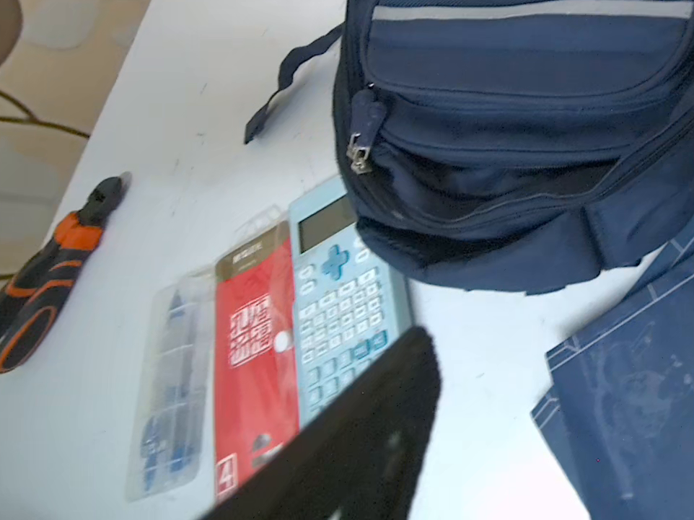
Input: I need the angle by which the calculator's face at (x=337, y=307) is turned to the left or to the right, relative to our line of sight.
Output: 47° to the left
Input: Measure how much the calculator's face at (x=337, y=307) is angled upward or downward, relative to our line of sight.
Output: 5° upward
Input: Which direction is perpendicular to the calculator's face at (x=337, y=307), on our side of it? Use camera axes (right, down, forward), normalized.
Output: [-0.72, -0.12, -0.68]
